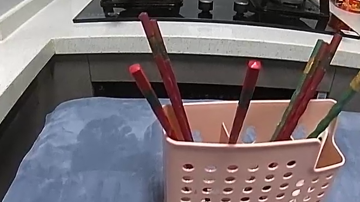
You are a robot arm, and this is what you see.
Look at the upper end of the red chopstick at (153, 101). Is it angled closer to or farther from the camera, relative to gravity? Closer
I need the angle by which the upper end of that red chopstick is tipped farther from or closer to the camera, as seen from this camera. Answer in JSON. {"direction": "closer", "degrees": 46}
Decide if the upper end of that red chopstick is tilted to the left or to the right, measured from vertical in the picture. Left
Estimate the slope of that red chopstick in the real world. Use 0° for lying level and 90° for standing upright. 65 degrees
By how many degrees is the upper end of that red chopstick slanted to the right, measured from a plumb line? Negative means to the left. -20
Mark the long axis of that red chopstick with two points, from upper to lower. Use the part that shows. (132, 64) and (174, 138)
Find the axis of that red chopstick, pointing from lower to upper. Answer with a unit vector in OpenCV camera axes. [-0.28, -0.62, -0.74]
